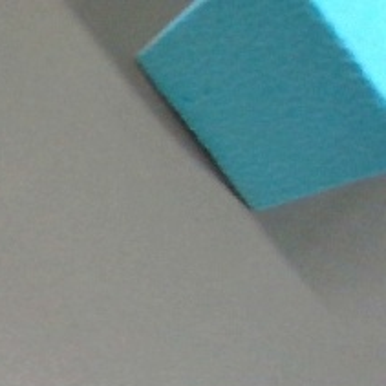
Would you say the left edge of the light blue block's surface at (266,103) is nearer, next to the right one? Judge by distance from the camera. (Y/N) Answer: N
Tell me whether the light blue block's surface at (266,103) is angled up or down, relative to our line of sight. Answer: down
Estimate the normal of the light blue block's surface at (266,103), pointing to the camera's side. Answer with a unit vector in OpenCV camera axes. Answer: x=-0.58, y=0.58, z=-0.57
